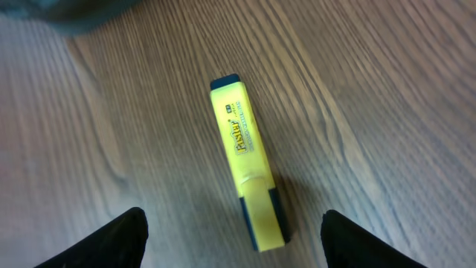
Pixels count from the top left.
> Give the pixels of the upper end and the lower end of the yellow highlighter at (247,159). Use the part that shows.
(223,77) and (274,248)
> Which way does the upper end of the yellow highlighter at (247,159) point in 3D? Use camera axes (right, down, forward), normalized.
x=-0.27, y=-0.92, z=0.27
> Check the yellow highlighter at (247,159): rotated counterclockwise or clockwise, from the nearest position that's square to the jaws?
counterclockwise
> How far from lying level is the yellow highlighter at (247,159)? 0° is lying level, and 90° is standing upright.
2°
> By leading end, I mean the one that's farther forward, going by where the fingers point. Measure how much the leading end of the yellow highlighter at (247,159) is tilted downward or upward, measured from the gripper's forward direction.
upward by 49°
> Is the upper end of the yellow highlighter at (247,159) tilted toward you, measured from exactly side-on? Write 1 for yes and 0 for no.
0
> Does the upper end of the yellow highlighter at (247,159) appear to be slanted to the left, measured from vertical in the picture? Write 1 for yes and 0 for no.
1
